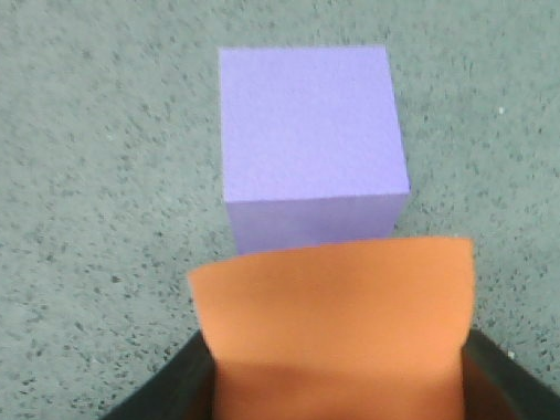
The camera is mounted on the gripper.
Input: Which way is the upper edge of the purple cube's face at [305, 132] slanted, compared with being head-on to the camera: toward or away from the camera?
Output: away
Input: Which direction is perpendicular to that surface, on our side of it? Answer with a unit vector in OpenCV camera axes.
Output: (-0.03, -0.44, -0.90)
